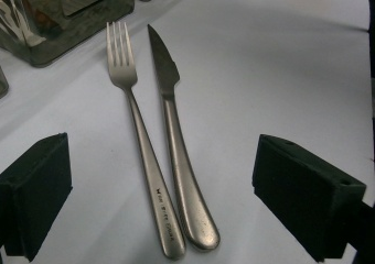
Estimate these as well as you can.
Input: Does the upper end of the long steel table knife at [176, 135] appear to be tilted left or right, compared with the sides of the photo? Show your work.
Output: Ends: upper [155, 23]; lower [198, 251]
Result: Left
